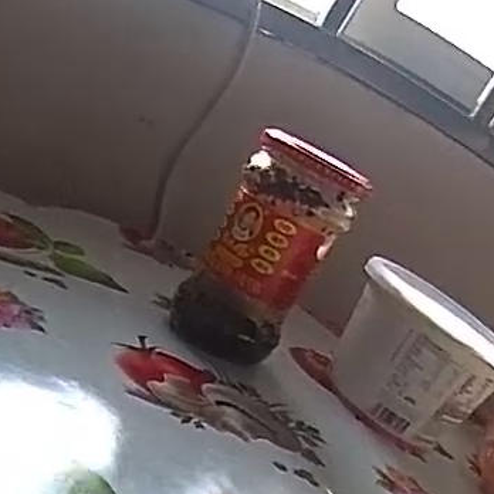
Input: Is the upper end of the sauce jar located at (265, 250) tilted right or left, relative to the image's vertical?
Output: Right.
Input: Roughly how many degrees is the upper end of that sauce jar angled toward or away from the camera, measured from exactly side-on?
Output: Toward the camera by 10 deg.
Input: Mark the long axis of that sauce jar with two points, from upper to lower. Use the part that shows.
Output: (317, 148) and (213, 354)
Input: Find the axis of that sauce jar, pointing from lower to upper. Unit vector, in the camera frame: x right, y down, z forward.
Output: x=0.43, y=-0.89, z=-0.18
